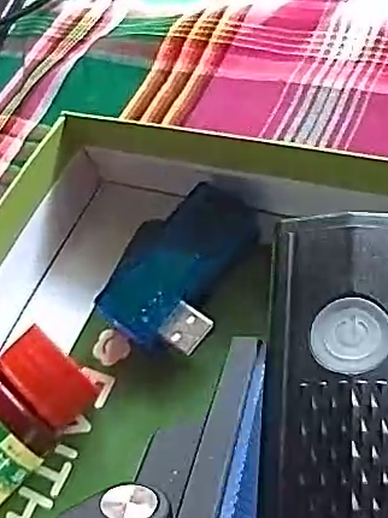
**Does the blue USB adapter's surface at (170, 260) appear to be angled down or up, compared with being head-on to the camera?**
Up.

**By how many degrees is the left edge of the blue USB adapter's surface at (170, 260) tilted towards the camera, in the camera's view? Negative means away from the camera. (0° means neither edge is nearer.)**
-19

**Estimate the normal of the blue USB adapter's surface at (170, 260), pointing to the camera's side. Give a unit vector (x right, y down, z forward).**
(-0.27, -0.45, -0.85)

